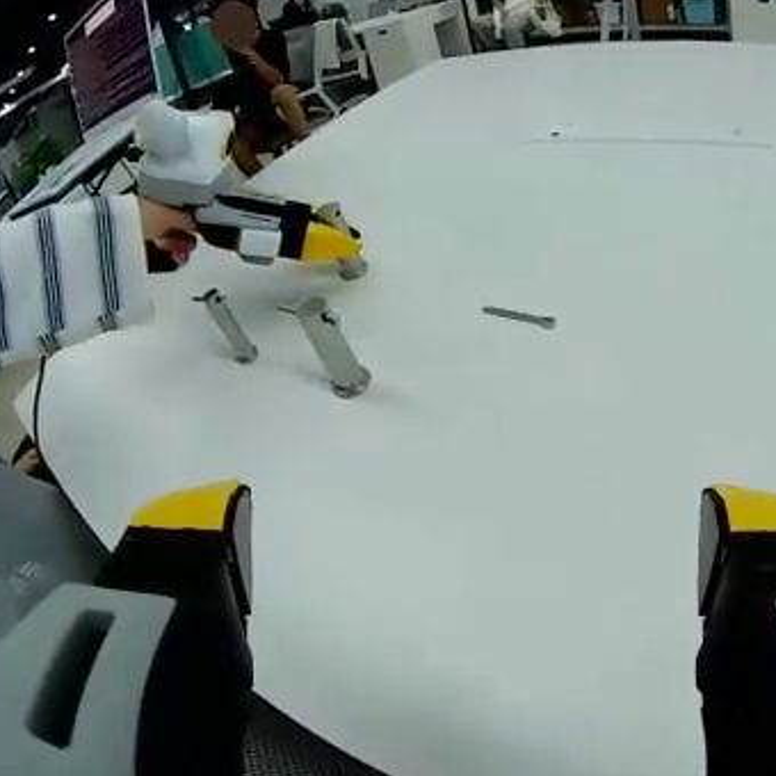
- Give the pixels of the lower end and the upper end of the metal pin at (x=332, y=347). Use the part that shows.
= (x=357, y=394) and (x=307, y=299)
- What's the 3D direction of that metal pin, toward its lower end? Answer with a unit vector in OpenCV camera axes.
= [0.31, 0.66, 0.69]
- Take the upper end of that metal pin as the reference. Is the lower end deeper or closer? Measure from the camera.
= deeper
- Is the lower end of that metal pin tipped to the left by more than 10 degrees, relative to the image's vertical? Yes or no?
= no
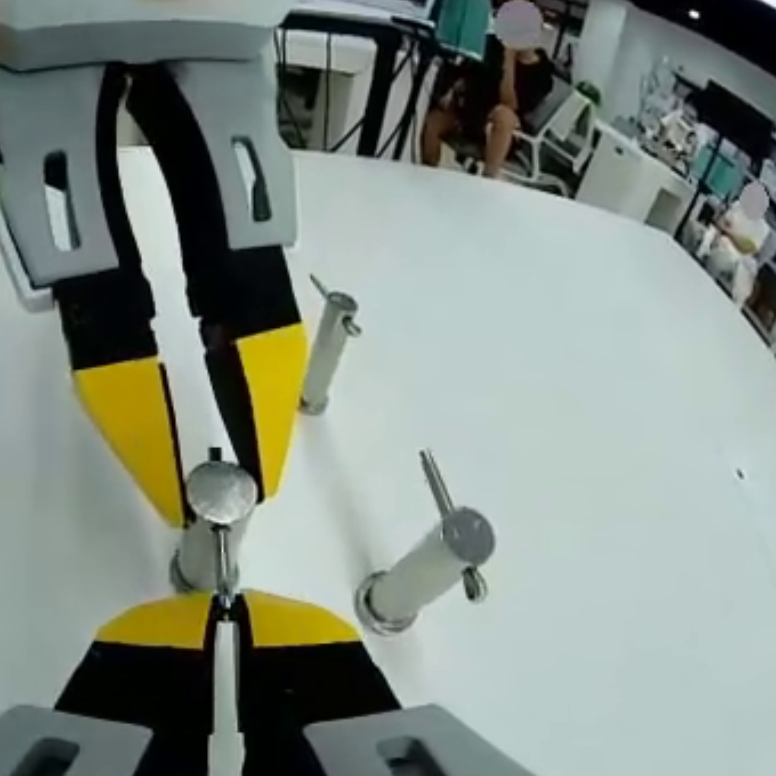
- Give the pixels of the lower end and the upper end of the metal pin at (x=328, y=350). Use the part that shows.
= (x=307, y=413) and (x=347, y=286)
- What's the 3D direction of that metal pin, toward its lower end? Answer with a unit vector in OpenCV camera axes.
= [-0.33, 0.68, 0.66]
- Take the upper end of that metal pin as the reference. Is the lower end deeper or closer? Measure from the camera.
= deeper
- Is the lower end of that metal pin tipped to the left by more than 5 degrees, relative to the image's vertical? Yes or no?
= yes
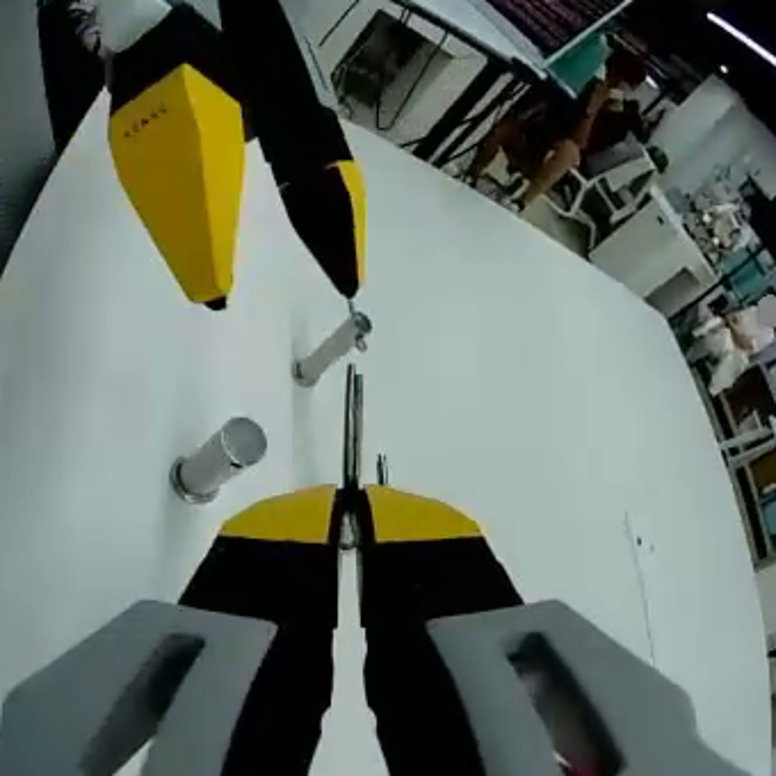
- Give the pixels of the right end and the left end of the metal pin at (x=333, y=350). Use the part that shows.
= (x=368, y=317) and (x=297, y=382)
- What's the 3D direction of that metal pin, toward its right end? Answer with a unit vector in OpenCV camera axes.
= [0.60, -0.44, -0.66]
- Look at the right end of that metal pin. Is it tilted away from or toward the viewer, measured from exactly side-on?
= toward the viewer
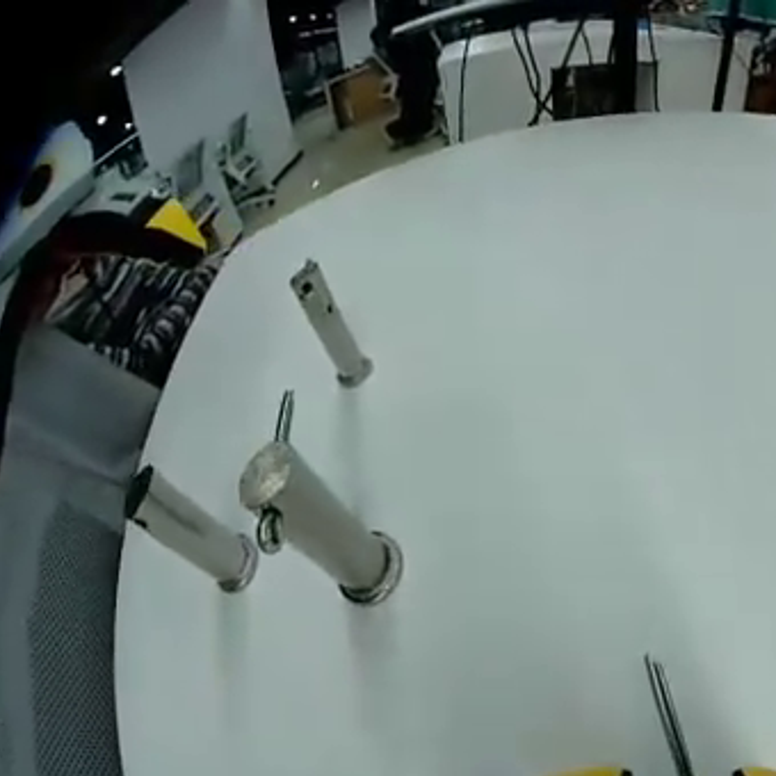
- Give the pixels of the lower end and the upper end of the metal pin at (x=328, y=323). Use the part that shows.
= (x=360, y=381) and (x=300, y=265)
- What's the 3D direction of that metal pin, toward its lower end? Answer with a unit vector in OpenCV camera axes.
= [0.38, 0.66, 0.65]
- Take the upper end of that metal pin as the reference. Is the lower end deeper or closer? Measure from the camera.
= deeper
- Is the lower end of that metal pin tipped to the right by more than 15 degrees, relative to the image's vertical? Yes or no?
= yes
